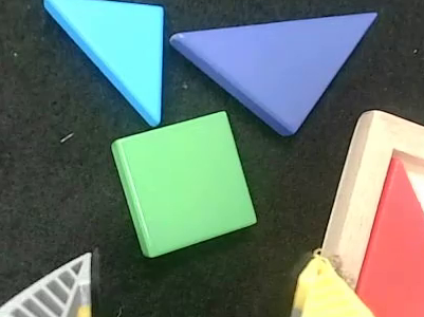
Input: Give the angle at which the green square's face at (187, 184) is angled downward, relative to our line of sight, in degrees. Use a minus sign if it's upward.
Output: -2
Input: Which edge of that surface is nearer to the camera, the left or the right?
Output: Left.
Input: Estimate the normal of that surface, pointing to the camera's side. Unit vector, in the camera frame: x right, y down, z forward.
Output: x=0.34, y=-0.08, z=-0.94
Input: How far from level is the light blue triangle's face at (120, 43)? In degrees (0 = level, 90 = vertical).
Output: 1 degree.
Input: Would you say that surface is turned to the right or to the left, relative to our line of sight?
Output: Right.
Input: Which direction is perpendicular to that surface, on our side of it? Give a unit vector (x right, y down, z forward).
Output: x=0.32, y=-0.05, z=-0.95
